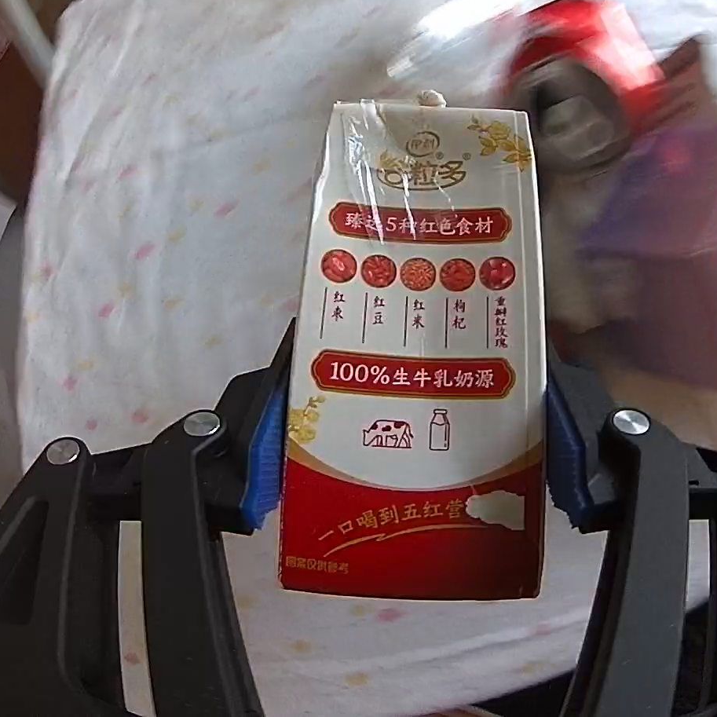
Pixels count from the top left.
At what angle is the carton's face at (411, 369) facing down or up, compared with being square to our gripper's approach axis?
43° up

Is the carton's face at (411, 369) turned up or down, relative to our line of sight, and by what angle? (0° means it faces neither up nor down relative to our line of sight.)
9° up

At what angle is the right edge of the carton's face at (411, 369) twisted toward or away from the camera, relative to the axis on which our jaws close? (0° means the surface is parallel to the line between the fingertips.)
2° toward

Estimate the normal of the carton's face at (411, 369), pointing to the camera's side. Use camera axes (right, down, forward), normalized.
[-0.12, -0.18, -0.98]

